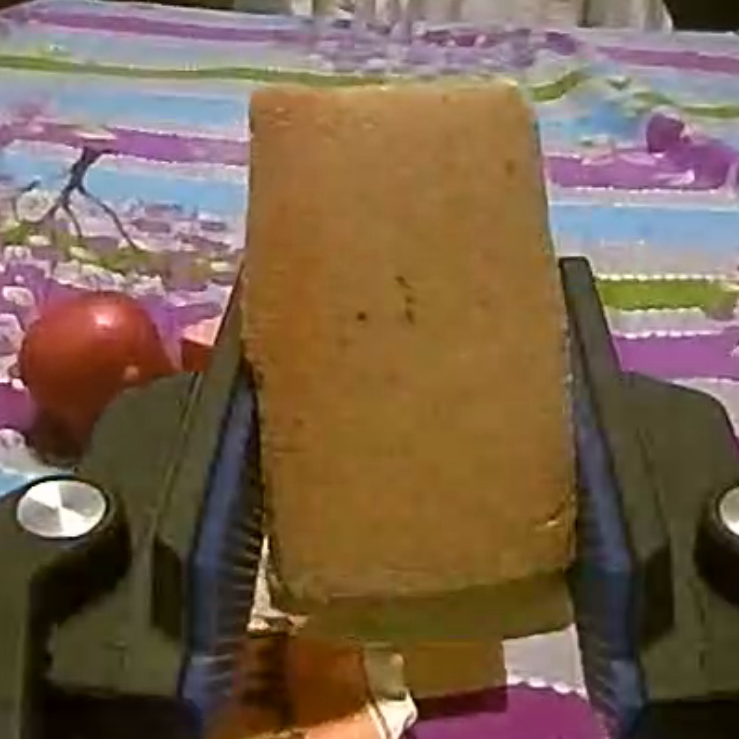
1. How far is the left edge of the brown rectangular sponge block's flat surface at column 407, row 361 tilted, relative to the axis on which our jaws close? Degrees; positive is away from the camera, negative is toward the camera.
2
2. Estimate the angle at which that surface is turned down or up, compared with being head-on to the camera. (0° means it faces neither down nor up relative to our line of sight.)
7° up.
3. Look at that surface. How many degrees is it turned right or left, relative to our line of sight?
2° left.
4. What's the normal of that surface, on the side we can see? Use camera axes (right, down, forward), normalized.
x=-0.06, y=-0.12, z=-0.99
